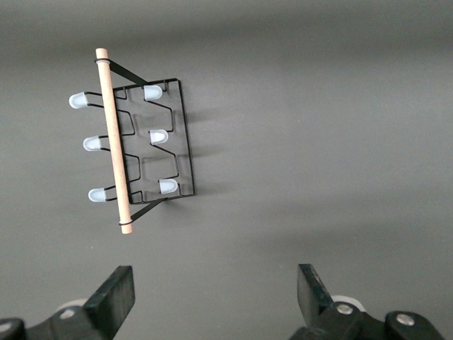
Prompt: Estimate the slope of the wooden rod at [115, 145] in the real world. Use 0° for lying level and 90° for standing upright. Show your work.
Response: Ends: upper [101, 48]; lower [128, 233]
Axis, lower to upper (right, down, forward): (-0.15, -0.99, 0.02)
Up: (-0.06, 0.06, -1.00)
Result: 4 degrees.

